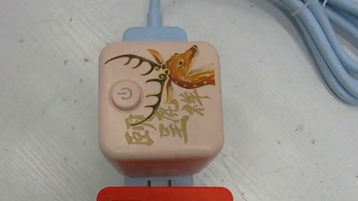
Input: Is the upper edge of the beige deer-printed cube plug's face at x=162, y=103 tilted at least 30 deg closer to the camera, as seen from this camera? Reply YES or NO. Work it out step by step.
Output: Normal (right, down, forward): [0.07, -0.36, -0.93]
Result: NO
